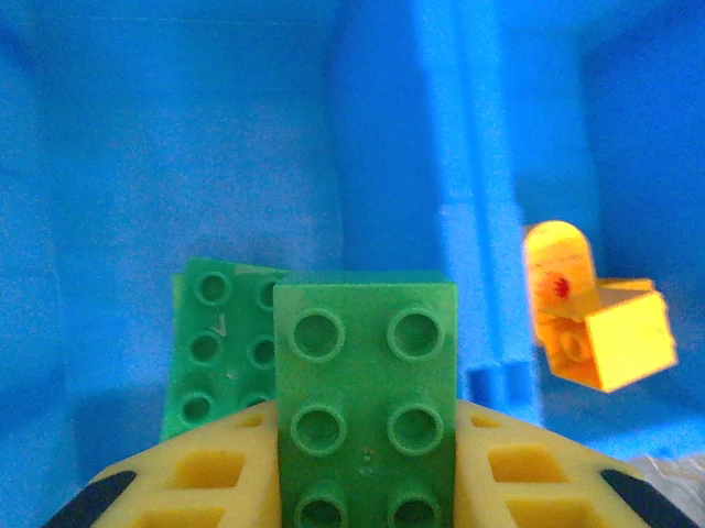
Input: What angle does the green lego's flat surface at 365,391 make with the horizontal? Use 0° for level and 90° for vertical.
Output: 14 degrees.
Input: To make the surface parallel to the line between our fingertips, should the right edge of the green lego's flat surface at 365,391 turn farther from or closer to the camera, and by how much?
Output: Turn it 1 degree closer to the camera.
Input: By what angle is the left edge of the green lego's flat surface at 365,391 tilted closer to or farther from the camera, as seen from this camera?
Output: 1 degree closer.
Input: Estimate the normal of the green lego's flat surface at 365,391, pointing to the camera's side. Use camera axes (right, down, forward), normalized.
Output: [0.00, 0.05, -1.00]
